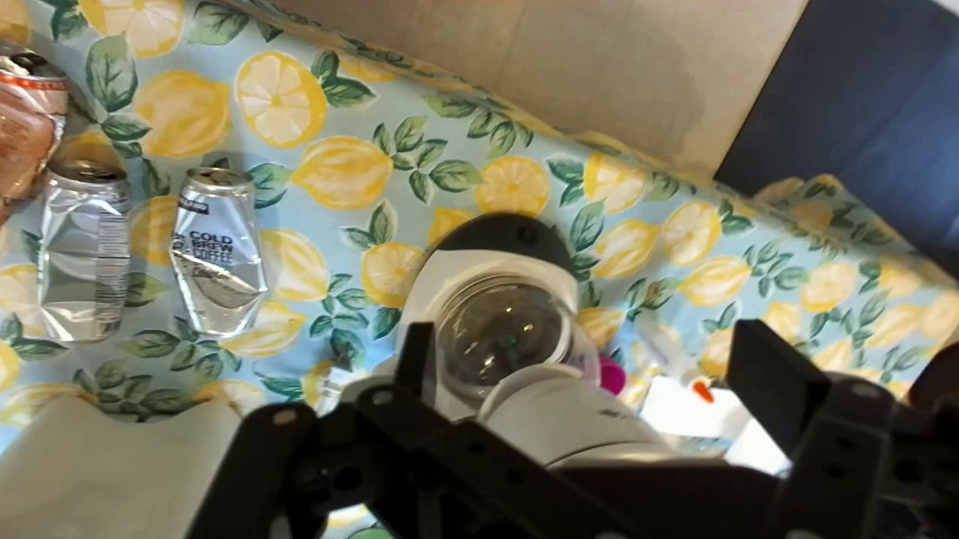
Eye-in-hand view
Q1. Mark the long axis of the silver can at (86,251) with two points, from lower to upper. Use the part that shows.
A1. (85,341) and (87,160)

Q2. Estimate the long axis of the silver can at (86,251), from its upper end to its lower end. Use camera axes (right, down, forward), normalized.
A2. (-0.27, 0.89, 0.37)

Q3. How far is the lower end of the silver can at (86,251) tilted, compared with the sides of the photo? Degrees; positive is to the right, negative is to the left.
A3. -1

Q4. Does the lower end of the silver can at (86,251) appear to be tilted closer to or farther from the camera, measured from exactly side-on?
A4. farther from the camera

